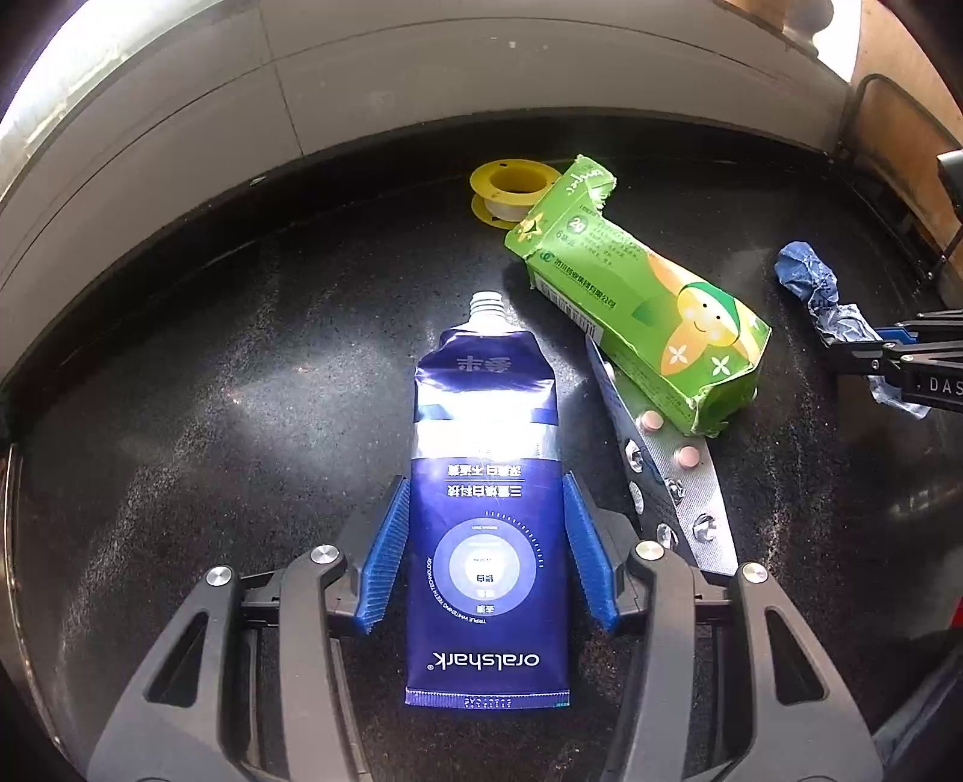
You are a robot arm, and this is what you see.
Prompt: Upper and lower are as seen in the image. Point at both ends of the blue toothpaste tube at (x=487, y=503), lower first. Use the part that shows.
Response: (x=485, y=709) and (x=488, y=292)

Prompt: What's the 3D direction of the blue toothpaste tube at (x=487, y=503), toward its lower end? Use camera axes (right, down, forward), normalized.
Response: (-0.01, 0.92, -0.40)

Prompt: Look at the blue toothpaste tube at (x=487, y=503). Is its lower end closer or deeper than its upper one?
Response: closer

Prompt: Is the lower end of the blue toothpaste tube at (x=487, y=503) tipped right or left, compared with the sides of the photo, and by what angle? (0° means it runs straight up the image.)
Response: 0 degrees

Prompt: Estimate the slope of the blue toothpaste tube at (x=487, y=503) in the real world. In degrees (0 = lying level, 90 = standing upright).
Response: 4 degrees

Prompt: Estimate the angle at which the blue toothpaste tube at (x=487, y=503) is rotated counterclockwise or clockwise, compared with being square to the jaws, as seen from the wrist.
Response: clockwise by 1 degree

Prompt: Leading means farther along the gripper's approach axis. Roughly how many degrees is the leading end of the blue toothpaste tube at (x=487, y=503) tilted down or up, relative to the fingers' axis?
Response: up by 51 degrees

